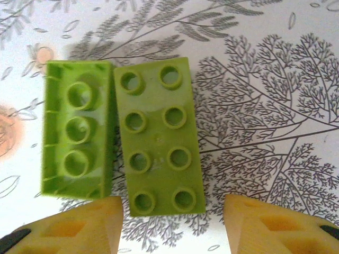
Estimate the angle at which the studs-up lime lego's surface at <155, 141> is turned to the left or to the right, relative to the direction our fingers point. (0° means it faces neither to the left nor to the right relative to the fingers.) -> to the left by 7°
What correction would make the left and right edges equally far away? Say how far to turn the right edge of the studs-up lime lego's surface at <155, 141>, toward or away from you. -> turn it away from me by 10°
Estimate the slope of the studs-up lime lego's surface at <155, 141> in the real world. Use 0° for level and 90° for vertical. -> 1°
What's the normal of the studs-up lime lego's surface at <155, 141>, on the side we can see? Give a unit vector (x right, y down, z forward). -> x=-0.11, y=-0.01, z=-0.99
